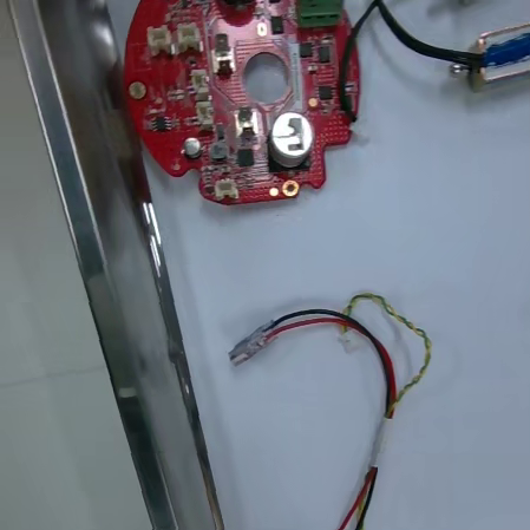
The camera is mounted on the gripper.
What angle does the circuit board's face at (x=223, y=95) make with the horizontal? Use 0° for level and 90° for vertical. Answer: 9 degrees
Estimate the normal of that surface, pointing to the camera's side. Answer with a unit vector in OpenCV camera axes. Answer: [0.05, -0.03, -1.00]
